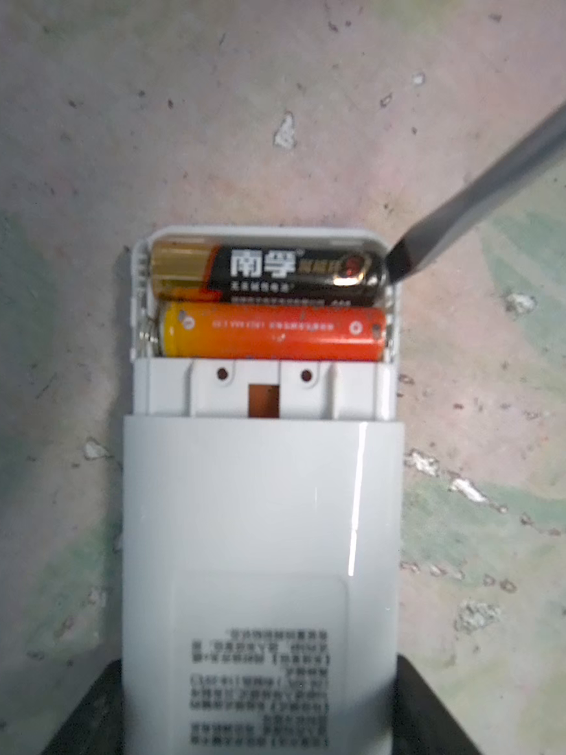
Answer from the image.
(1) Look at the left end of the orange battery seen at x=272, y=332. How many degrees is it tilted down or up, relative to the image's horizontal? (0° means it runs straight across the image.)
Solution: Up by 1°
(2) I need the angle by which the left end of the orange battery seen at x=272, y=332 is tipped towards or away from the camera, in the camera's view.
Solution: Towards the camera by 1°
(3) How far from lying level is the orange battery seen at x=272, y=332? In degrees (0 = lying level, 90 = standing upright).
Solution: 3°
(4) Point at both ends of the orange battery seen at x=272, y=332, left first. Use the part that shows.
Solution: x=159, y=330 and x=386, y=335
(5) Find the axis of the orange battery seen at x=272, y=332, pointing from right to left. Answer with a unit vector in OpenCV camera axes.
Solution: [-1.00, -0.02, -0.05]
